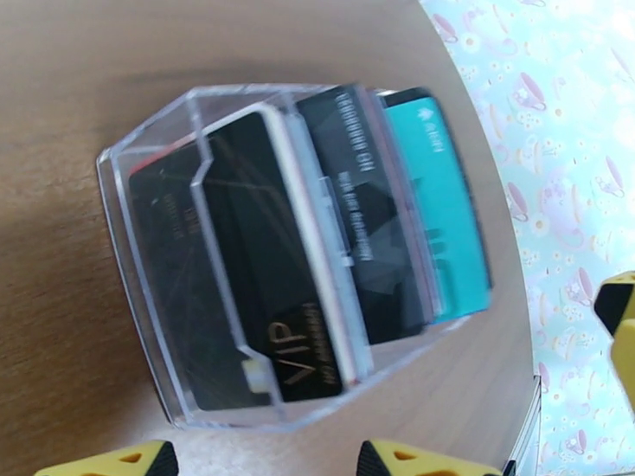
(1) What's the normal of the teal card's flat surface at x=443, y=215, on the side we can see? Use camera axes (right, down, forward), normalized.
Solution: x=-0.03, y=0.01, z=-1.00
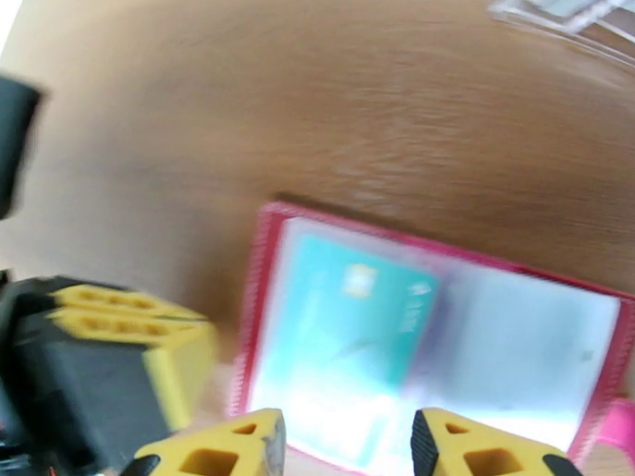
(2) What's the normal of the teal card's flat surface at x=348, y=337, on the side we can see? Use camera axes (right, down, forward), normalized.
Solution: x=-0.37, y=0.04, z=-0.93
